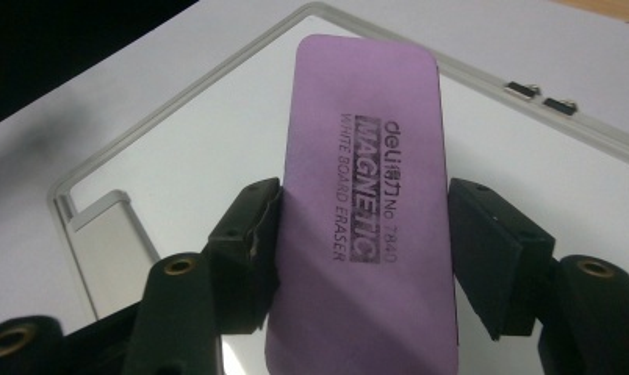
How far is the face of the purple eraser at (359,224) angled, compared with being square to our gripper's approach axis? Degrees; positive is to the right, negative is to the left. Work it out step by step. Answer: Normal (right, down, forward): x=-0.03, y=-0.31, z=-0.95
Fingers: x=0.04, y=-0.31, z=0.95
Result: 0
